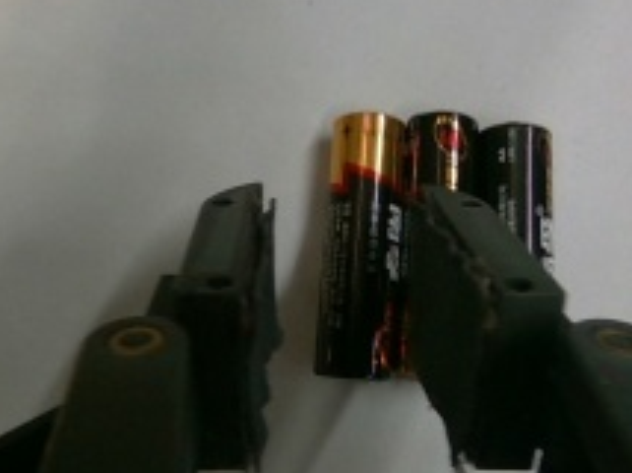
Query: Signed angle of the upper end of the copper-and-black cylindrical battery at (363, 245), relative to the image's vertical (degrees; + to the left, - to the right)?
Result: -4
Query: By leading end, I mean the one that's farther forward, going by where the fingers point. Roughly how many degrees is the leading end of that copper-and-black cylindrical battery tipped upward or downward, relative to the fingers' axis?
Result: 66° up
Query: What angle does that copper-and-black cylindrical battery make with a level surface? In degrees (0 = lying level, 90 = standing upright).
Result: 7°
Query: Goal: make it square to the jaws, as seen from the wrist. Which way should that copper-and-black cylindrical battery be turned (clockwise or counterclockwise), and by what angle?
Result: turn it 5° CCW
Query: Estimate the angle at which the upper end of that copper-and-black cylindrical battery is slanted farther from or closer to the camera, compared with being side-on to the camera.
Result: 4° farther
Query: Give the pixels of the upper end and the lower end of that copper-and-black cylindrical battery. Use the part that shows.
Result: (372, 113) and (354, 378)
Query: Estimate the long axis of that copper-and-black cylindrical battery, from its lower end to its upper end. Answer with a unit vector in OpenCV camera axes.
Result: [0.08, -0.99, 0.07]
